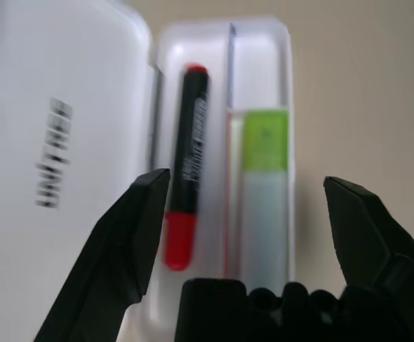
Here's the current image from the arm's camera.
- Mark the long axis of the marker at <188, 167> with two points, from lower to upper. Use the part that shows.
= <178, 270> and <197, 64>
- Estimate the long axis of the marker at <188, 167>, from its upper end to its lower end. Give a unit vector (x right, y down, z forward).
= (-0.08, 0.98, -0.18)
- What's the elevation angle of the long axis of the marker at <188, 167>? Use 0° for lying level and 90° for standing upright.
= 1 degree
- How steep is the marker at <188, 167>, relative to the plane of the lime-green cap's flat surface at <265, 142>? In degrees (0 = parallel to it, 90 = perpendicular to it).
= 0 degrees
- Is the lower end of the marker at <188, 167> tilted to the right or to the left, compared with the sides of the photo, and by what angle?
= left by 5 degrees
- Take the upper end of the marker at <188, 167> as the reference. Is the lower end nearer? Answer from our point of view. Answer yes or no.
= yes
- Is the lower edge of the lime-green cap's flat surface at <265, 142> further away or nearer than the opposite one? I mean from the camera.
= nearer
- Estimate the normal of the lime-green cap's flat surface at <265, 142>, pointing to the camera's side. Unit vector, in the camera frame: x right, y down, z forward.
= (-0.32, -0.20, -0.93)
